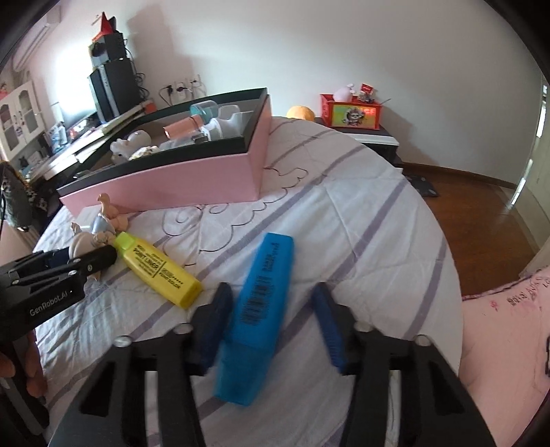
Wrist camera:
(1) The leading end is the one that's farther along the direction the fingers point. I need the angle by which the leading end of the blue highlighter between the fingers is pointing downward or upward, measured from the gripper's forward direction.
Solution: 34 deg upward.
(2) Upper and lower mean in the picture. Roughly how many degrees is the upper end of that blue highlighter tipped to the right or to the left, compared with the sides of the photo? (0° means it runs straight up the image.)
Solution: 15 deg to the right.
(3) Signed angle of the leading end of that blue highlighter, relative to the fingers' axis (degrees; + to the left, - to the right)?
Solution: -15
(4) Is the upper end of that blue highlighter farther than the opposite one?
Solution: Yes.
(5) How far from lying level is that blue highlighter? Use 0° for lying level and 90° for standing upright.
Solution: 1 deg.
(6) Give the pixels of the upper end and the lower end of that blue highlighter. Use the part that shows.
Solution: (279, 233) and (232, 403)
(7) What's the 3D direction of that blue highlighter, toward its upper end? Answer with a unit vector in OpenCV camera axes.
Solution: x=0.21, y=-0.69, z=0.69
